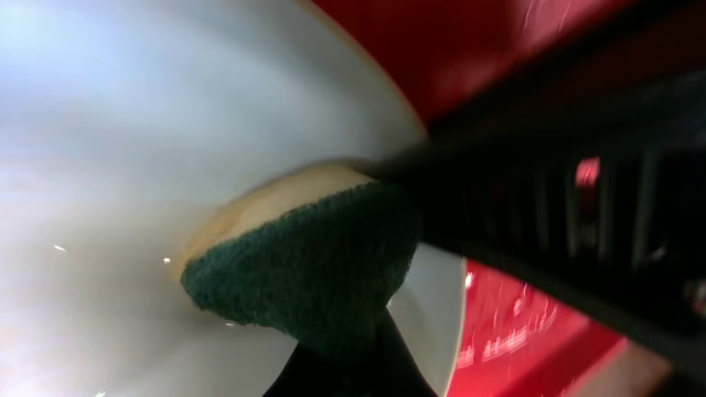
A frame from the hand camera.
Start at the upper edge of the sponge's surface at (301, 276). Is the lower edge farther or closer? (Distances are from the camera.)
farther

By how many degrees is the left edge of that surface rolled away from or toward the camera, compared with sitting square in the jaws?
3° toward

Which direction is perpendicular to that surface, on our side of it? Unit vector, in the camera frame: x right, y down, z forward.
[0.04, 0.10, -0.99]

